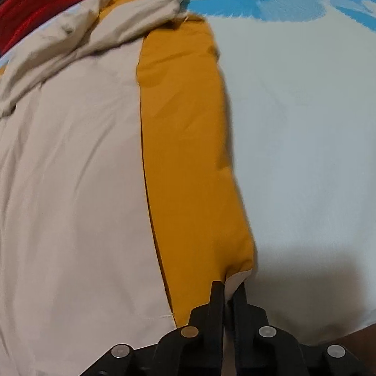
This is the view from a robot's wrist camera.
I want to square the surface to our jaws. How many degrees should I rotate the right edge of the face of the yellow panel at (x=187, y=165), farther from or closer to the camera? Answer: Turn it 7 degrees farther from the camera
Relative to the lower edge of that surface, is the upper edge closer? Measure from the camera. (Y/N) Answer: N
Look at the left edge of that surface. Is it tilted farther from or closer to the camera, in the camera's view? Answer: Farther
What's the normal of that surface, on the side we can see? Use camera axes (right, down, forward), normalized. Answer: (-0.28, -0.34, -0.90)
